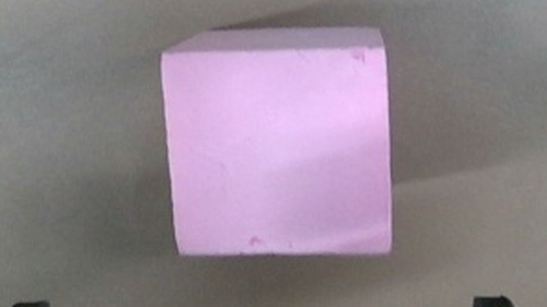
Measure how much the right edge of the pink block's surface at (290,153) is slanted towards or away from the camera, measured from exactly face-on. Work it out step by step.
Normal (right, down, forward): x=-0.13, y=0.24, z=-0.96
Result: towards the camera by 6°
